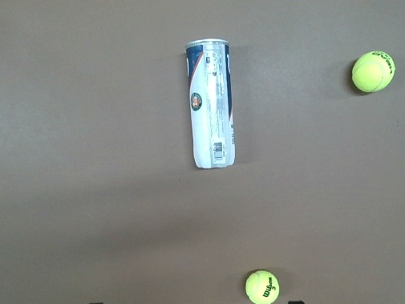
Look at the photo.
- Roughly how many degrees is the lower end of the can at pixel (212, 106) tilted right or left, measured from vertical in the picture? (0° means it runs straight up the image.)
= Right by 3°.
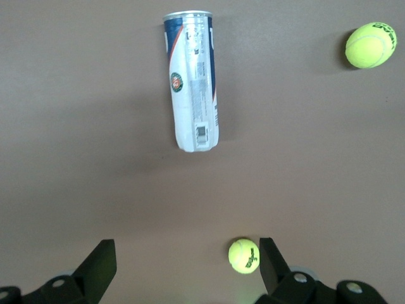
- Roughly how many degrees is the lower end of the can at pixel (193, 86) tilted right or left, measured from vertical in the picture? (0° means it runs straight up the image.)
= Right by 4°.
